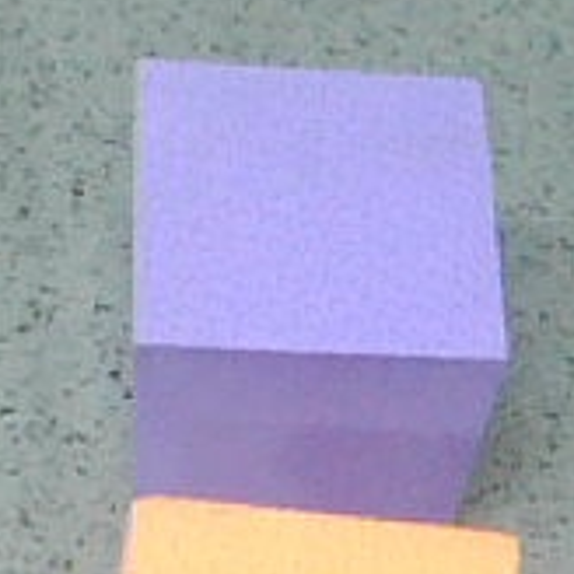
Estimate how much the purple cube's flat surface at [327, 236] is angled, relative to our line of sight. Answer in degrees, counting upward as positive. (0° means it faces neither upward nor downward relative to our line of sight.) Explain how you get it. Normal (right, down, forward): x=0.07, y=-0.63, z=-0.77
Result: 41
